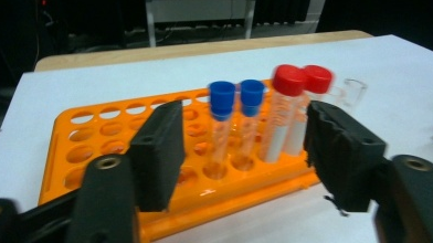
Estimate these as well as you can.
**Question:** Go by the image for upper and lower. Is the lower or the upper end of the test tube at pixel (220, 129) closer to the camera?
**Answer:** Upper

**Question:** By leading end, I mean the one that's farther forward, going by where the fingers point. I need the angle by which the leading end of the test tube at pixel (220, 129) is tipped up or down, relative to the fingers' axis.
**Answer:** Down by 65°

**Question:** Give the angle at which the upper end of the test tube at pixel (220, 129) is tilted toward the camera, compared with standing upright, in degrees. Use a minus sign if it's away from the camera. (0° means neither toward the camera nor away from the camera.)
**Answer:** 5

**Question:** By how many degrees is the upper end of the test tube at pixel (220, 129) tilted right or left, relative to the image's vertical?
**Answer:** Right by 4°

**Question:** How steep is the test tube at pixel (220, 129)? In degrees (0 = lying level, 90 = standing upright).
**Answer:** 85°

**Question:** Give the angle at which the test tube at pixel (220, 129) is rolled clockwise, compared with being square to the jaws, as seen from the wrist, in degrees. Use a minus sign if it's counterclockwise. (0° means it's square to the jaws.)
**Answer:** 4

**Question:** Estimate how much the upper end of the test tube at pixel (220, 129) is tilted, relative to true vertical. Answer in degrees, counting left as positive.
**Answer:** 1

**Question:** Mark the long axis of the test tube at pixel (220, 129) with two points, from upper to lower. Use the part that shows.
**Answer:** (223, 81) and (216, 178)

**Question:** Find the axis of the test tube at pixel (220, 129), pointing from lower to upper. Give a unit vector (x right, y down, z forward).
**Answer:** x=0.04, y=-0.71, z=-0.71

